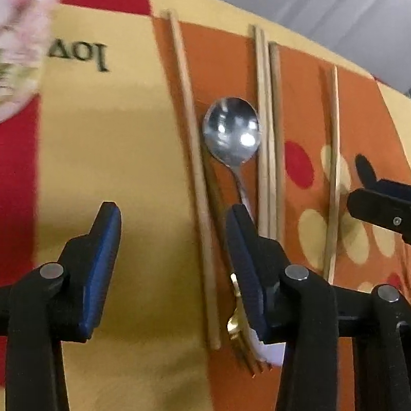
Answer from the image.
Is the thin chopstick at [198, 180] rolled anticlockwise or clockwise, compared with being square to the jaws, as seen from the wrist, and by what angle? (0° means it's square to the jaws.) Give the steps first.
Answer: Ends: upper [175, 9]; lower [216, 349]
Axis, lower to upper (right, down, forward): (-0.12, -0.97, 0.23)
Fingers: (-0.11, -0.46, 0.88)
Result: 7° anticlockwise
